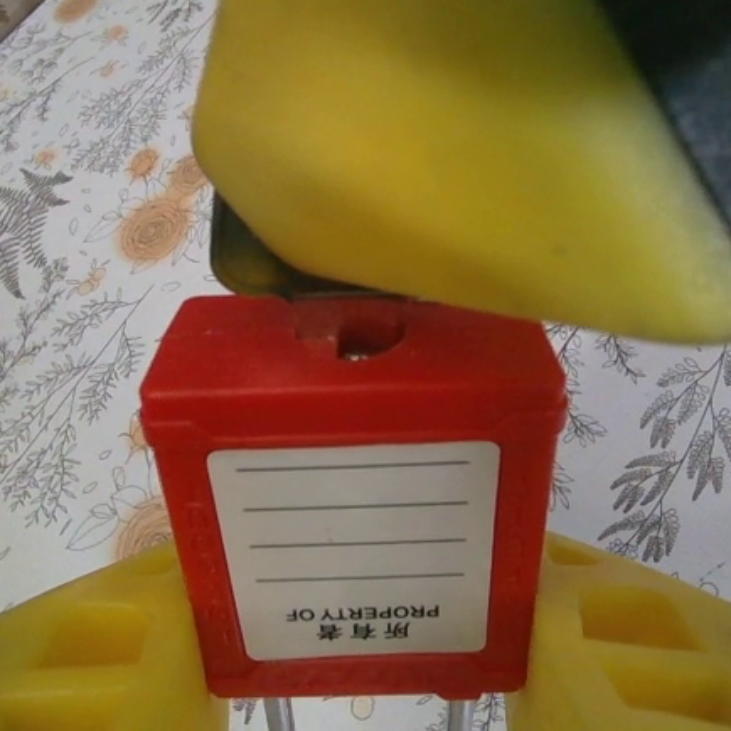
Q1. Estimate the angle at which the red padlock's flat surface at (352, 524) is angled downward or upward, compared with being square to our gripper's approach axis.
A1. 0 degrees.

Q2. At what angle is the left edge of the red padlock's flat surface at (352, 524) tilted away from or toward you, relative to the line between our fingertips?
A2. 0 degrees.

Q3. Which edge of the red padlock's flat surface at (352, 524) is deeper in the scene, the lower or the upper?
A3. Lower.

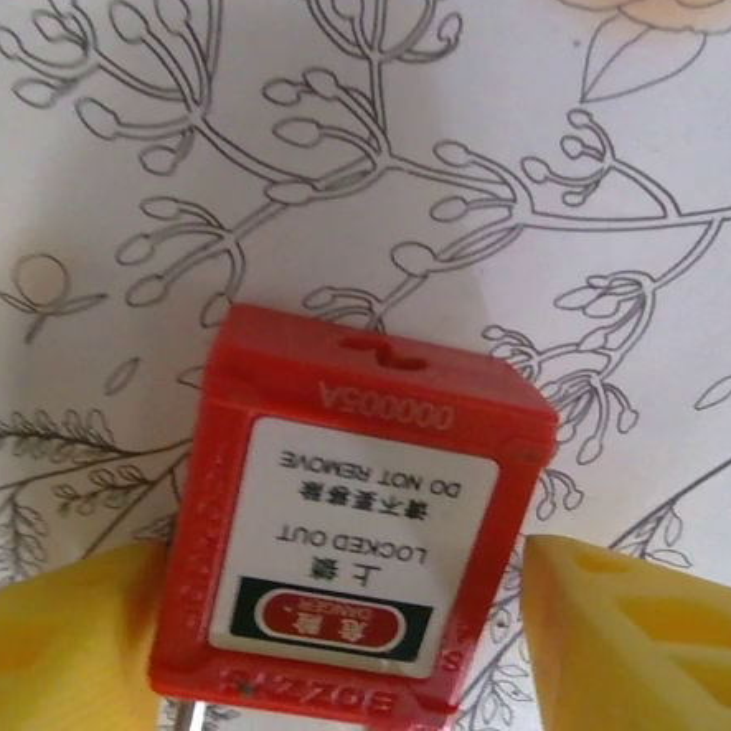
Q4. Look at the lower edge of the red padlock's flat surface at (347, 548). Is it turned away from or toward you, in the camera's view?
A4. Away.

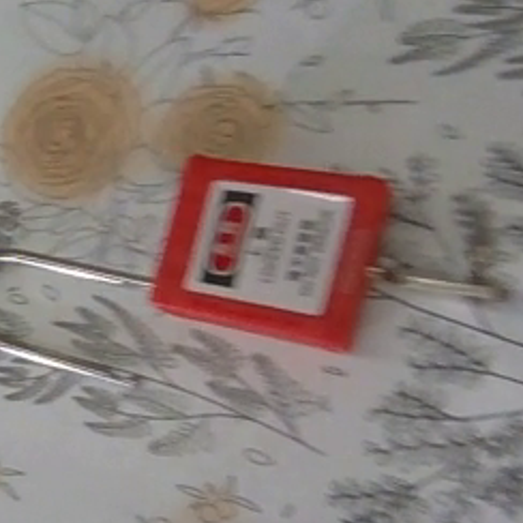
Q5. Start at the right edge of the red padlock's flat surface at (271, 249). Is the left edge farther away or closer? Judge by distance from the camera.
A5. Farther away.

